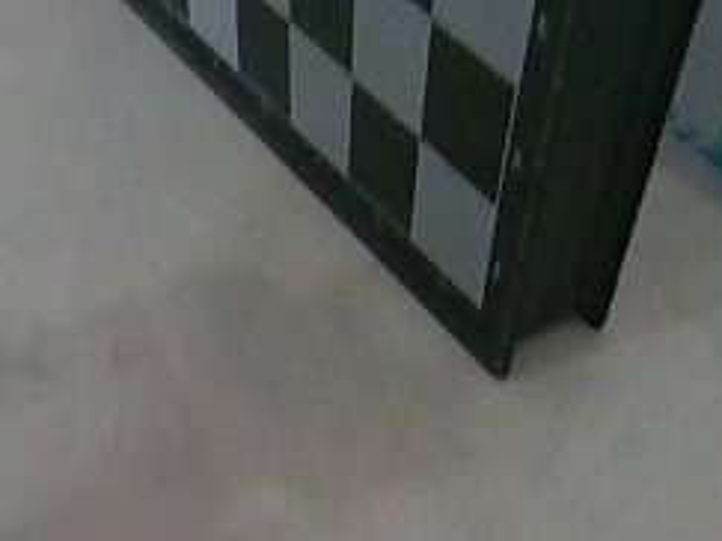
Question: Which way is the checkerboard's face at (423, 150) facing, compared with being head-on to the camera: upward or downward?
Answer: Downward

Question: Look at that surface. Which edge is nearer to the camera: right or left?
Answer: The right edge

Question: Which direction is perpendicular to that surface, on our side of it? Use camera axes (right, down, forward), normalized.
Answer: x=-0.83, y=0.36, z=-0.44

